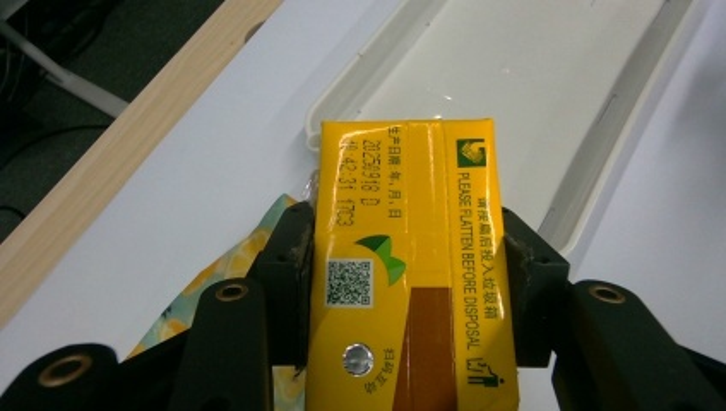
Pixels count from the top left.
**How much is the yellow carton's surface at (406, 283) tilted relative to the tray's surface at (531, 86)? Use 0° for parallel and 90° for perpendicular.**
7 degrees

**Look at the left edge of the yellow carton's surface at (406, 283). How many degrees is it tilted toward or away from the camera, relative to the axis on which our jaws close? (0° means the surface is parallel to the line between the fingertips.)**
away from the camera by 1 degree

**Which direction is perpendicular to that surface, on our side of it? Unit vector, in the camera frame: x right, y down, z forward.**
[-0.02, -0.33, -0.94]

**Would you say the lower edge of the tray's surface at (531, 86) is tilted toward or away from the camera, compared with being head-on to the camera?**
toward the camera

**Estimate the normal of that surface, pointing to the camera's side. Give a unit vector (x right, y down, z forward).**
[-0.14, -0.37, -0.92]

